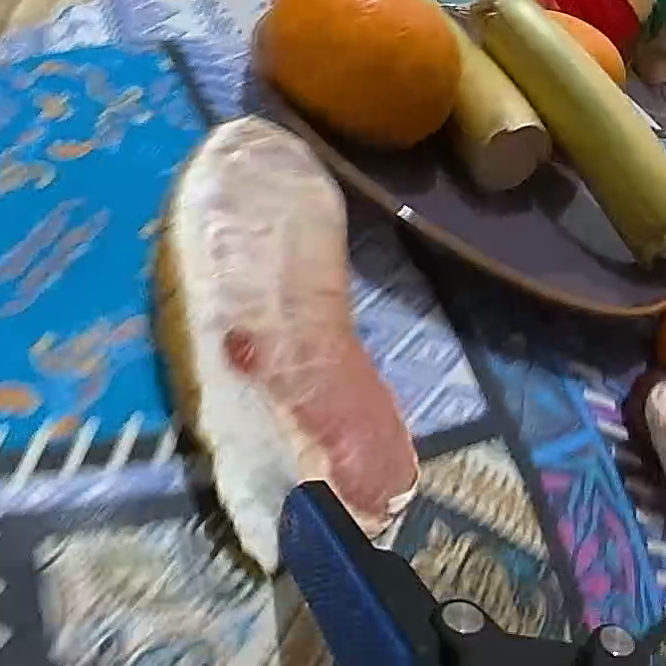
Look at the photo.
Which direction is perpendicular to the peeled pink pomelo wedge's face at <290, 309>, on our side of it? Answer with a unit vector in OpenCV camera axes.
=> [0.46, -0.42, -0.78]
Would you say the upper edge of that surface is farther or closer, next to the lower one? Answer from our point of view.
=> farther
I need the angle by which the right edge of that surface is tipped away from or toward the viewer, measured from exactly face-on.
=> away from the viewer by 27 degrees
